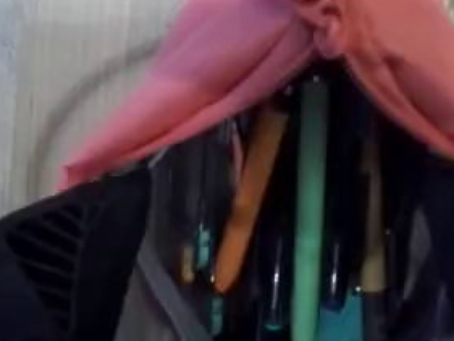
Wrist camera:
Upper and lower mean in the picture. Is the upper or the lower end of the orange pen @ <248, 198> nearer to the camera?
upper
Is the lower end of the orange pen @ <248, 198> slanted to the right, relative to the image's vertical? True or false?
false
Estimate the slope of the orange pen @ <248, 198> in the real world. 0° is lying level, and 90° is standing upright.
0°
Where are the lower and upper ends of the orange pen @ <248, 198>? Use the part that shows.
<220, 292> and <275, 107>
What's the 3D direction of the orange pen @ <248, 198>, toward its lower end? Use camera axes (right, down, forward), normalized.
(-0.26, 0.92, 0.29)
